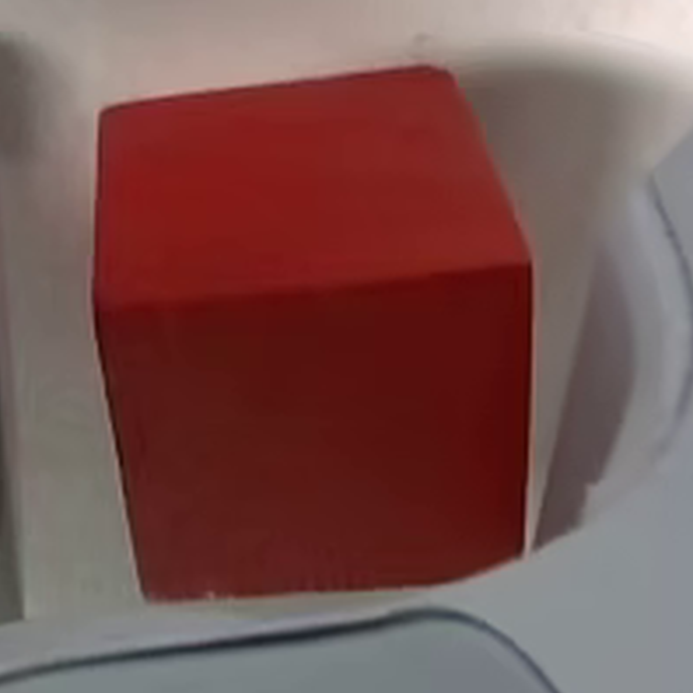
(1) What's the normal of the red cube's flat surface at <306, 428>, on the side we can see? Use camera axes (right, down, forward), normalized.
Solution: x=0.12, y=0.52, z=-0.85
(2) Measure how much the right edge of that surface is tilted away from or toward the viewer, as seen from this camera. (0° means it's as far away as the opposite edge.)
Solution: Away by 6 degrees
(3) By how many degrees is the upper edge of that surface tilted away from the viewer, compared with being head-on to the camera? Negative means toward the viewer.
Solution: -35
